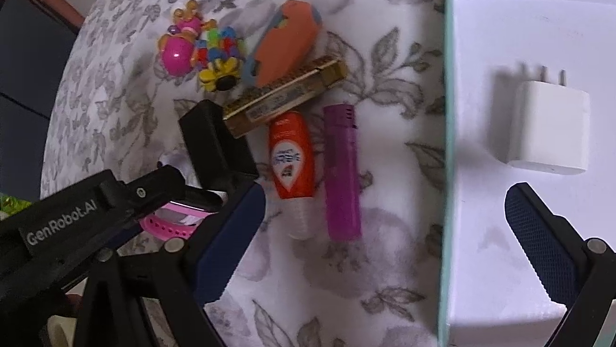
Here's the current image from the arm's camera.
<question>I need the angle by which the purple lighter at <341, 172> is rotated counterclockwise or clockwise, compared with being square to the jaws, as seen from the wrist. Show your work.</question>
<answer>Ends: upper <340, 103>; lower <344, 240>
Axis, lower to upper (right, down, forward): x=0.01, y=-1.00, z=0.08
Fingers: x=0.23, y=-0.49, z=0.84
Result: CCW by 3°</answer>
